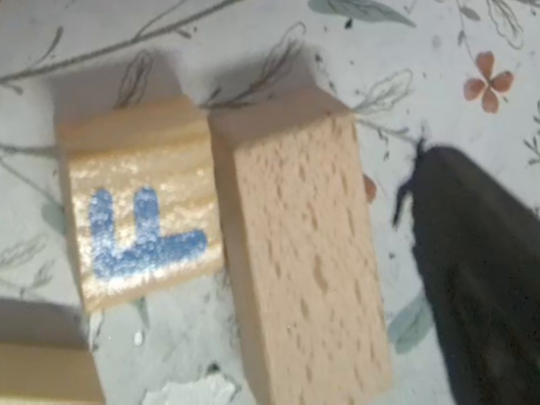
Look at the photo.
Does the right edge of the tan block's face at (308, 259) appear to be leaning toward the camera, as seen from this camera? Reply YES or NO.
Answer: NO
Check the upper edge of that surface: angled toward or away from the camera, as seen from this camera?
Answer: toward the camera
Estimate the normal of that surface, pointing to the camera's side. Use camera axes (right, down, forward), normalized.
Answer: x=0.43, y=0.44, z=-0.79
